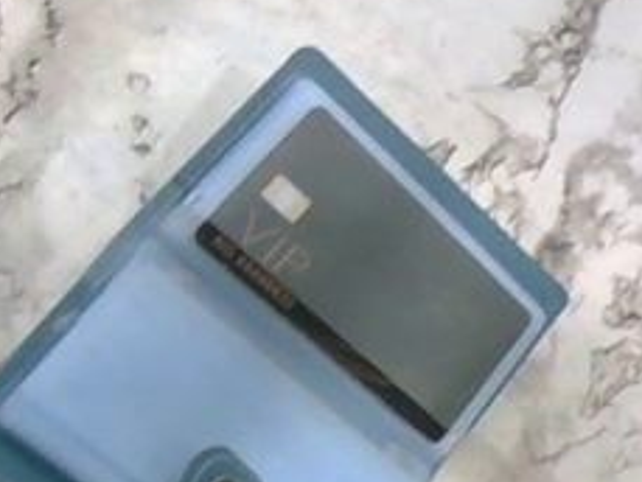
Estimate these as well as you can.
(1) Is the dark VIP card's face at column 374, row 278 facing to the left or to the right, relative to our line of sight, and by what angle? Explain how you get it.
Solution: Normal (right, down, forward): (0.38, -0.15, -0.91)
Result: Right by 25 deg.
